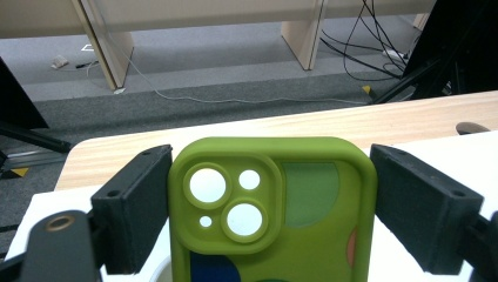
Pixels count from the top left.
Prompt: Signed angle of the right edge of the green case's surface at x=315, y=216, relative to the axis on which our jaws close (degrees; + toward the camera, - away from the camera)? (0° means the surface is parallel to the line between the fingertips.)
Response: 0

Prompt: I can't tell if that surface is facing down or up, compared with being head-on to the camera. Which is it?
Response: down

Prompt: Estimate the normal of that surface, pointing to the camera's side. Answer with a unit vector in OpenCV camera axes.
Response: x=0.00, y=0.13, z=-0.99

